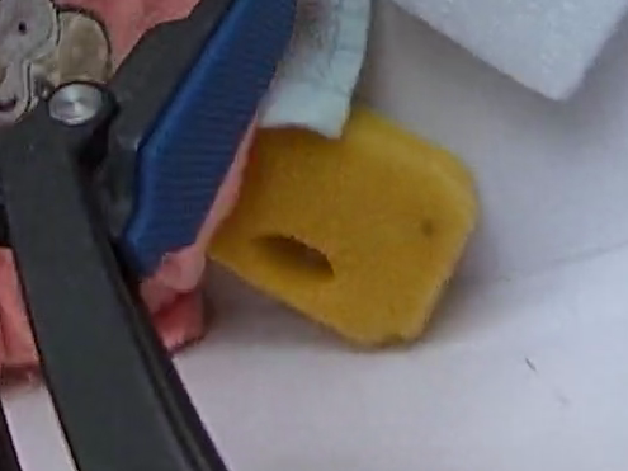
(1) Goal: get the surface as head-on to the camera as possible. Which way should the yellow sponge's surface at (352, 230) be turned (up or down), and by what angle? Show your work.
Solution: Normal (right, down, forward): (-0.30, 0.39, -0.87)
Result: Turn it 23° up.
